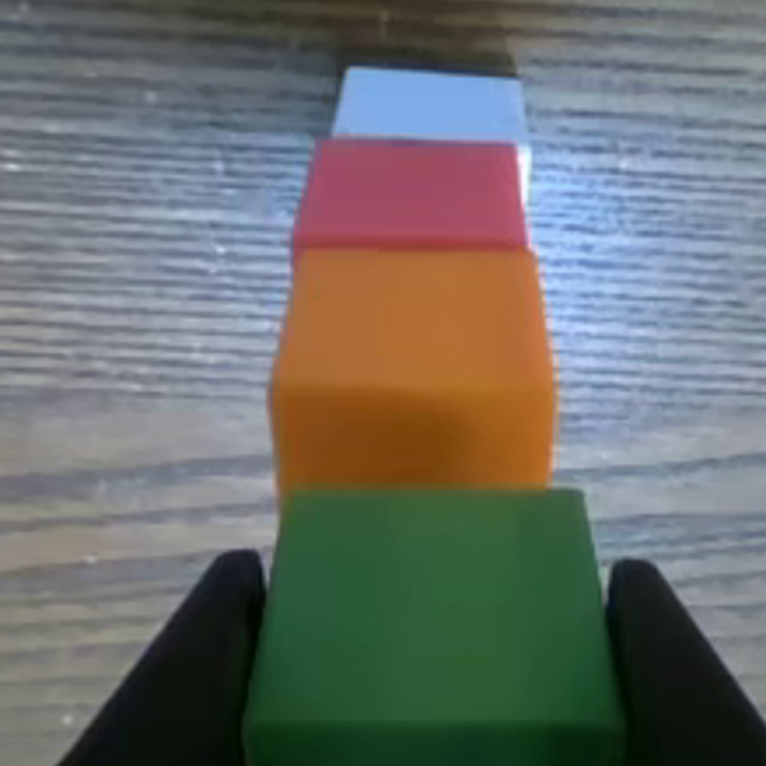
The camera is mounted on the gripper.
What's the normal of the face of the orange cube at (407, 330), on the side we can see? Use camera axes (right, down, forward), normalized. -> [0.01, -0.68, -0.74]
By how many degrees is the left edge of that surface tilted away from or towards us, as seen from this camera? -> 2° towards
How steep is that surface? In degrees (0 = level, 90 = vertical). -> 76°
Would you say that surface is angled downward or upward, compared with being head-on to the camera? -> up
